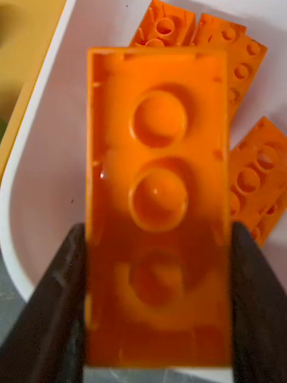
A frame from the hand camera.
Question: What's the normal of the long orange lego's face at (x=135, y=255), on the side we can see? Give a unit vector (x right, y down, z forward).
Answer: (-0.03, 0.17, -0.99)

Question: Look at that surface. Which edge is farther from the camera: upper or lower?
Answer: The lower edge

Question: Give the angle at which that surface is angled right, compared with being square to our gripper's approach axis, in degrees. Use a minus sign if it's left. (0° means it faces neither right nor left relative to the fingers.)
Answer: -1

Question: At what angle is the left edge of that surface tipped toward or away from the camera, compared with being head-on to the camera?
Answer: 3 deg away from the camera

